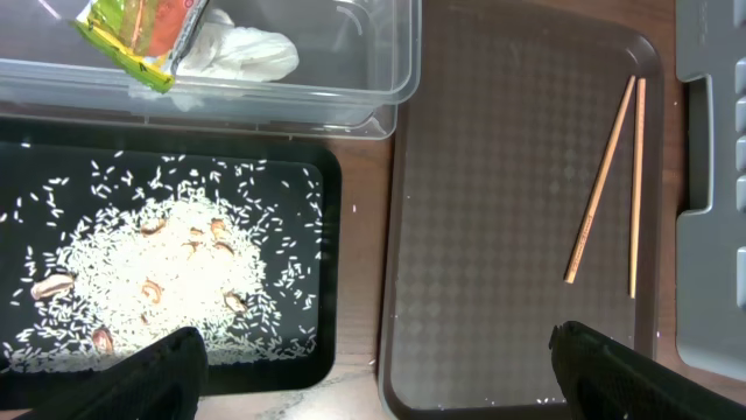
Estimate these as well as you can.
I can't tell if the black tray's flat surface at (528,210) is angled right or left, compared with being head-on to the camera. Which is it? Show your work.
Normal (right, down, forward): [0.23, -0.05, -0.97]
Result: Right.
